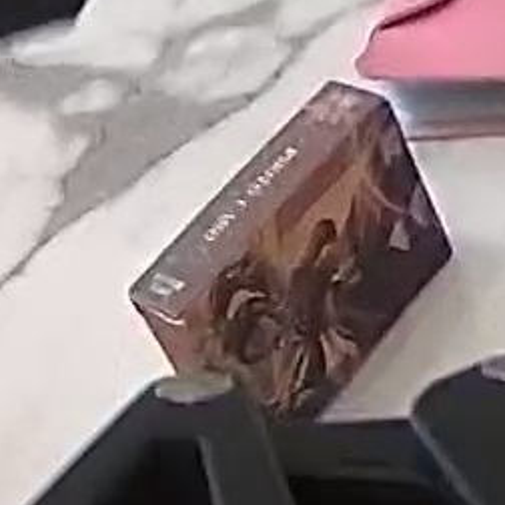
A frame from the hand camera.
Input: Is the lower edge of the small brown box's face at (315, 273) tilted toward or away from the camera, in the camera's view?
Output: Away from the camera.
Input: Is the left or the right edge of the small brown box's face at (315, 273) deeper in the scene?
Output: The right edge.
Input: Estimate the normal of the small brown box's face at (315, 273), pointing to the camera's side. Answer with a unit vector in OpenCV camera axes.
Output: [0.63, 0.24, -0.73]
